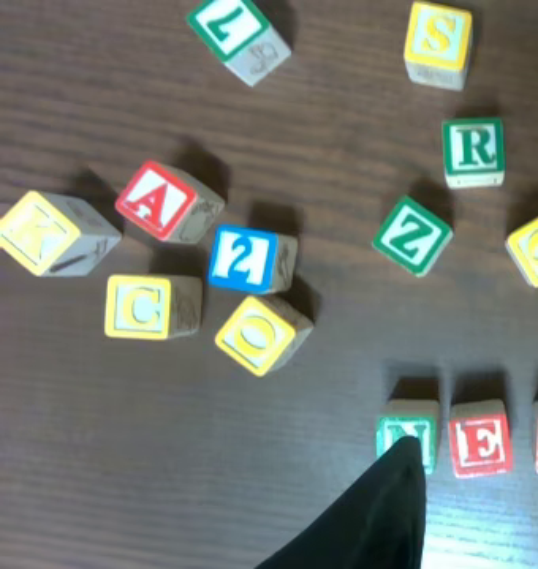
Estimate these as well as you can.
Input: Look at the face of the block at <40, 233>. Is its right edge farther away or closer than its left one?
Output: Closer.
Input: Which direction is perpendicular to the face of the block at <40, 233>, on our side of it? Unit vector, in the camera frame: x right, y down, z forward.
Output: x=-0.36, y=0.03, z=-0.93
